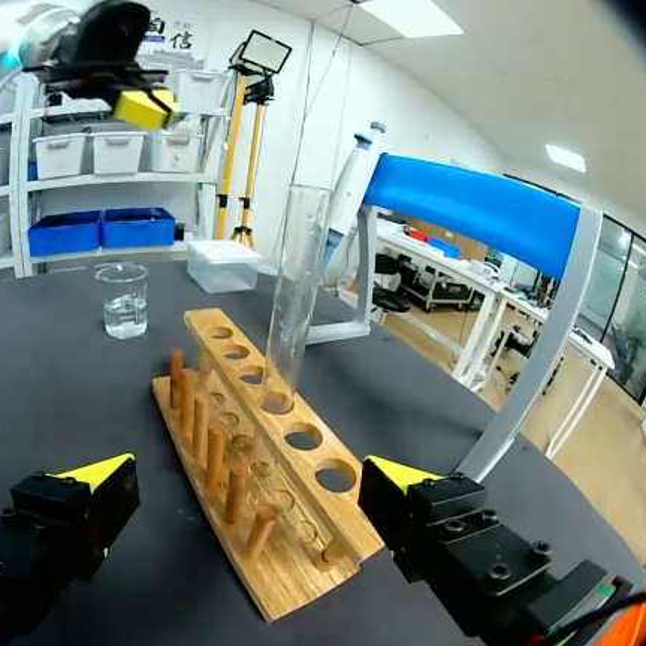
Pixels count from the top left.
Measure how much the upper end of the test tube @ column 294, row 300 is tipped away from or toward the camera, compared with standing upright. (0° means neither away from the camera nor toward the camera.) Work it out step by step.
Ends: upper column 313, row 187; lower column 273, row 412
Axis, lower to upper (right, down, forward): x=0.21, y=-0.90, z=-0.39
Up: x=0.22, y=-0.88, z=-0.41
Result: away by 1 deg
